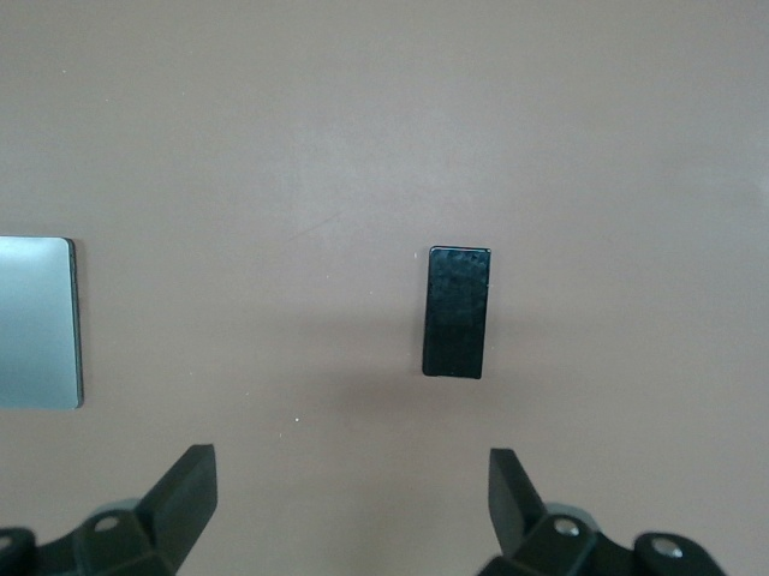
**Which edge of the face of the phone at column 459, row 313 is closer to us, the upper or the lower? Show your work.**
Normal (right, down, forward): [-0.03, 0.10, -0.99]
Result: the upper edge

